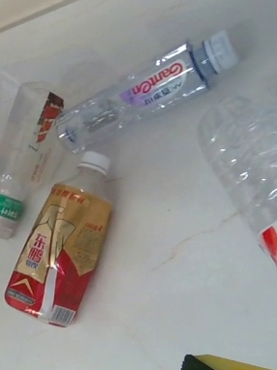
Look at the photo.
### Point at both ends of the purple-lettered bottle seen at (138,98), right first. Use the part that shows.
(233,46) and (60,140)

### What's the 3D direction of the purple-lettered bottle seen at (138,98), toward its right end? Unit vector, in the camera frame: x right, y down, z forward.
x=0.85, y=-0.31, z=-0.42

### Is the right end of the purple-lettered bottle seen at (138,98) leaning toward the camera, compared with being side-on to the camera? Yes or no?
yes

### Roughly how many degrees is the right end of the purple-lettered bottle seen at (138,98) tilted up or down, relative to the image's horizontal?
28 degrees up

